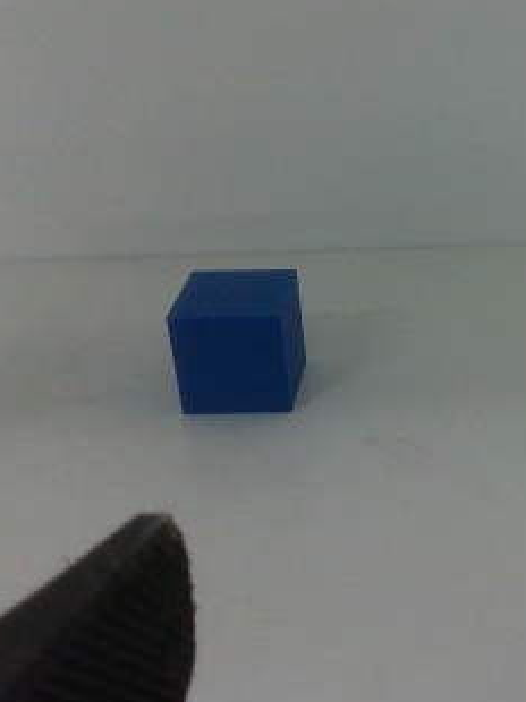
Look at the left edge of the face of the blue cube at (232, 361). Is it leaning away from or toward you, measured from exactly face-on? Away from me
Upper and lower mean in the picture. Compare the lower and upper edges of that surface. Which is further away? The lower edge
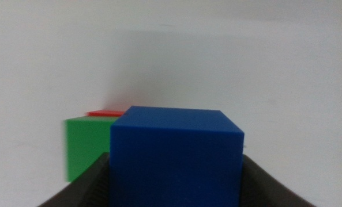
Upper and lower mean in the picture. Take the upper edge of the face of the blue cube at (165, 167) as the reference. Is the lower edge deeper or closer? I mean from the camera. Deeper
